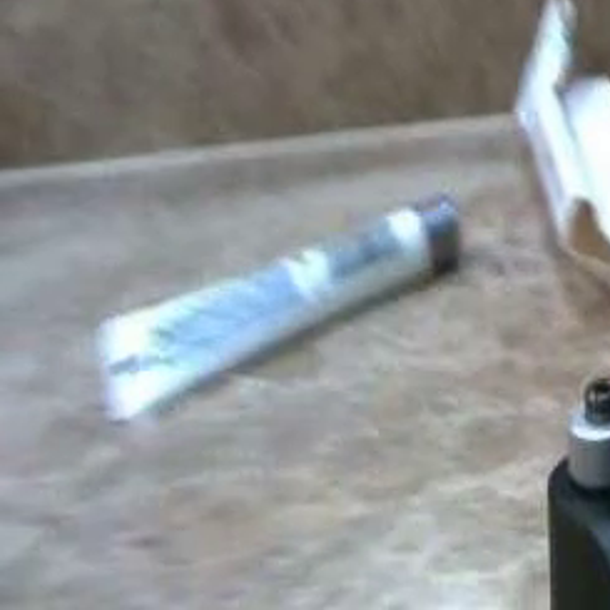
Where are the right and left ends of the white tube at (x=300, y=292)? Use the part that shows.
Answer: (x=457, y=219) and (x=103, y=384)
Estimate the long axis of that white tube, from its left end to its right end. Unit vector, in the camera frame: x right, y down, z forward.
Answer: x=0.94, y=-0.33, z=0.03
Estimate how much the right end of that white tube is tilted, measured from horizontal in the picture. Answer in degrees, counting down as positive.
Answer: -25
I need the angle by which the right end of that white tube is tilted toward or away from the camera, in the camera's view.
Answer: 2° away from the camera
